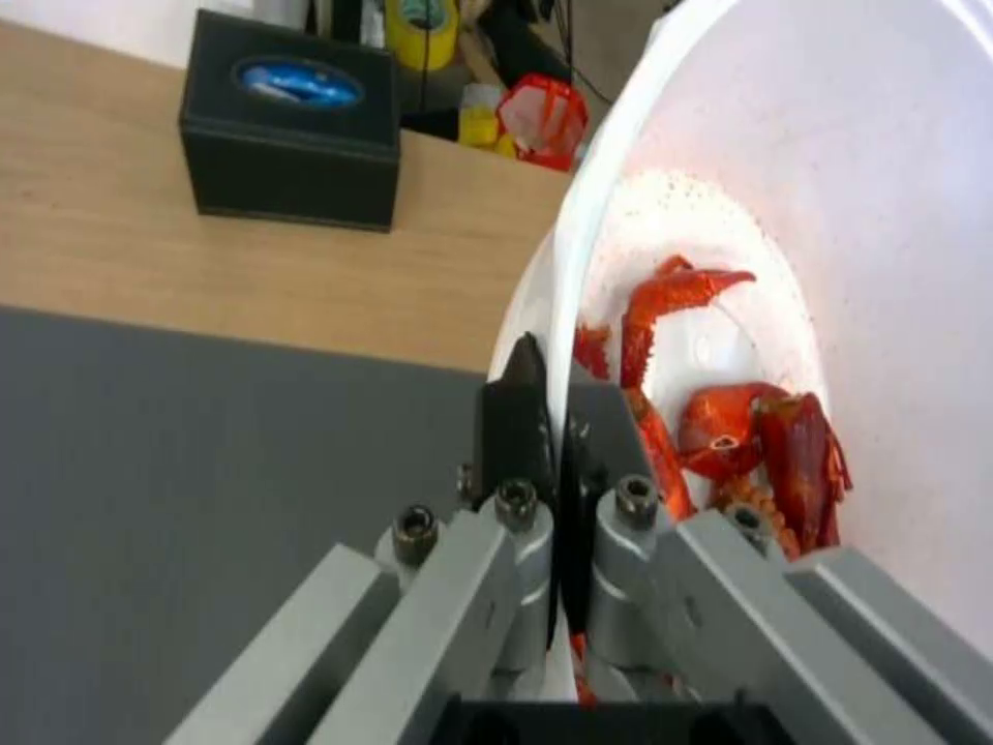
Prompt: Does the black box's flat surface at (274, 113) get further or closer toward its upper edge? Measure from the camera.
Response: Further

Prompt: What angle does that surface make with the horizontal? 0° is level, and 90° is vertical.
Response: 2 degrees

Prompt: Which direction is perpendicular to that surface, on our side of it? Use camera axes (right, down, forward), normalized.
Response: (0.28, -0.45, -0.85)

